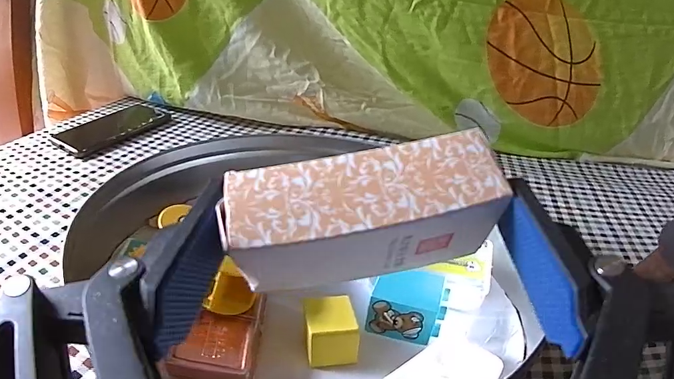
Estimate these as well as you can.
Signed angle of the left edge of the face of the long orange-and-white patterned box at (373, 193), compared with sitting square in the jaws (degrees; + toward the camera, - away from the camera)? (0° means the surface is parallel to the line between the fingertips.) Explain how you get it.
Normal (right, down, forward): (-0.02, -0.51, -0.86)
Line between the fingertips: (1.00, 0.01, -0.06)
Result: 1
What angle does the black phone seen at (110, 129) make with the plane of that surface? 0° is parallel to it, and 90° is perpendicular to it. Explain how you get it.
Ends: right (168, 108); left (53, 150)
Axis, left to right (right, down, forward): (0.43, -0.43, 0.79)
Other normal: (-0.02, -0.51, -0.86)
Result: 28°
